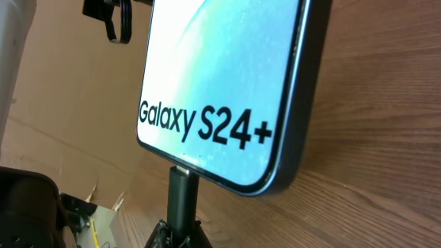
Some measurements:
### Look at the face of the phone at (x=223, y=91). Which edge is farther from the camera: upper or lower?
upper

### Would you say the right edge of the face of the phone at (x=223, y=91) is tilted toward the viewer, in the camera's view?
yes

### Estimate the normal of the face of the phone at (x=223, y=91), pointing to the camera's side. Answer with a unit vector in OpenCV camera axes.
x=-0.66, y=-0.15, z=-0.73

